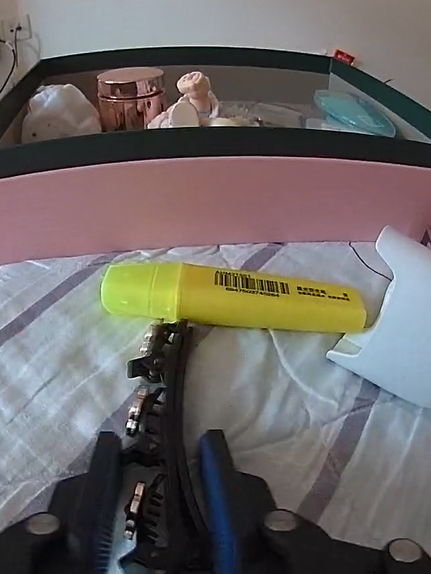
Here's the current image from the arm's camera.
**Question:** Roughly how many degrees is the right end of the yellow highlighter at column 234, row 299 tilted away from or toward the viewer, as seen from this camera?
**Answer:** away by 7 deg

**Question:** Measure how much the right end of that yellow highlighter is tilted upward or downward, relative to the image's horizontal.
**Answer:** down by 6 deg

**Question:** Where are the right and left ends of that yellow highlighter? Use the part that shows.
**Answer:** column 366, row 314 and column 101, row 287

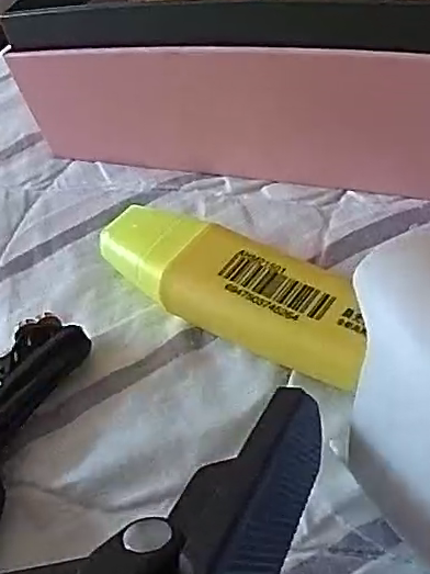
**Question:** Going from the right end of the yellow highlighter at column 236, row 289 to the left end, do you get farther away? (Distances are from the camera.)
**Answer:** yes

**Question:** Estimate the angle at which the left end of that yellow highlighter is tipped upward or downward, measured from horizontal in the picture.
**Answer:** up by 25 deg

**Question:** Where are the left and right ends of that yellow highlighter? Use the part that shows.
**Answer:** column 105, row 225 and column 370, row 349

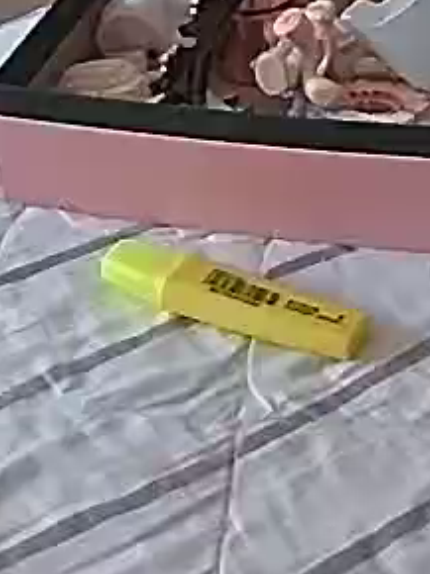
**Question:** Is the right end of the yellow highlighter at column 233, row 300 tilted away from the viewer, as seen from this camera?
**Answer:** no

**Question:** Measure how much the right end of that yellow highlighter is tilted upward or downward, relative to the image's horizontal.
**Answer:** down by 18 deg

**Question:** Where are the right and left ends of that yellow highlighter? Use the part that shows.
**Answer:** column 364, row 340 and column 103, row 255

